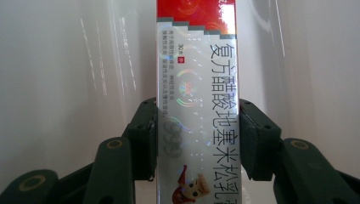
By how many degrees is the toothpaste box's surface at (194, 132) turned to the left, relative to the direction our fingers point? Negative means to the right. 3
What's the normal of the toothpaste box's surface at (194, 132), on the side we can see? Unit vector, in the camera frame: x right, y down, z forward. x=-0.05, y=-0.09, z=-1.00
